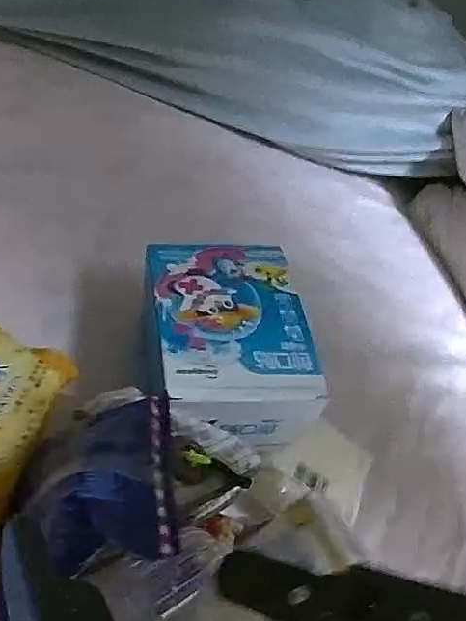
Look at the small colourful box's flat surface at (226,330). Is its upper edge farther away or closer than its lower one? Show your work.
Normal (right, down, forward): [0.19, -0.67, -0.72]
Result: farther away
